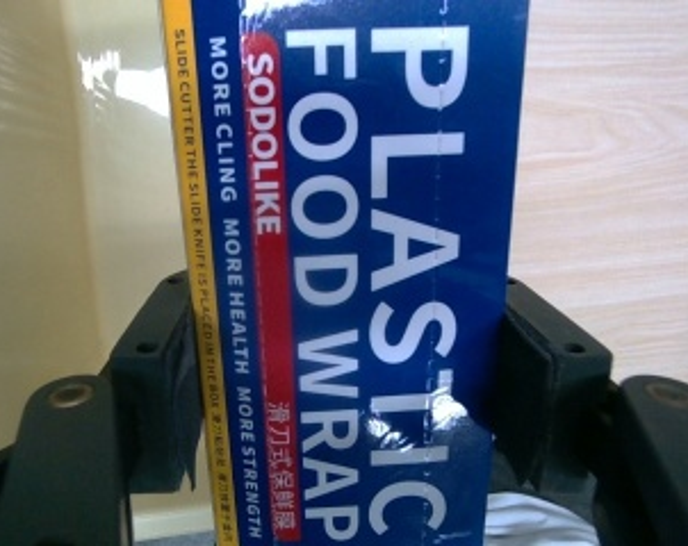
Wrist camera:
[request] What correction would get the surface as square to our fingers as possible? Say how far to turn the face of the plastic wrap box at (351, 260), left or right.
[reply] Turn it left by 2 degrees
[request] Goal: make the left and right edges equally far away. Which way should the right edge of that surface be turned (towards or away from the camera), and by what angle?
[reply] Turn it towards the camera by 9 degrees
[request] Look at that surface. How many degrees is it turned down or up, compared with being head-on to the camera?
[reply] Down by 13 degrees
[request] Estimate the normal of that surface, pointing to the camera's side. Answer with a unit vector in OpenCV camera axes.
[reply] [0.14, 0.25, -0.96]
